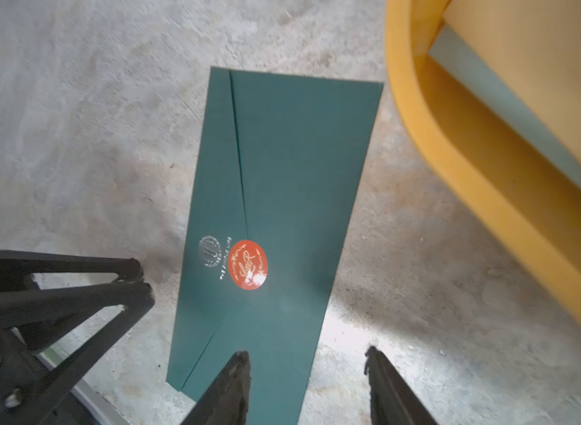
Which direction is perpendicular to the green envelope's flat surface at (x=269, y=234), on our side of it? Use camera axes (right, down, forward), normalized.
x=-0.41, y=0.02, z=-0.91
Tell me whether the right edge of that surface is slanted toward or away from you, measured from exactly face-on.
Toward
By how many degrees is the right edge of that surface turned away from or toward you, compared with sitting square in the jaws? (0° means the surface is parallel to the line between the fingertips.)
20 deg toward
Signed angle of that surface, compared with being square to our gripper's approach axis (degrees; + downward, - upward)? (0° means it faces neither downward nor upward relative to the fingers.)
-22
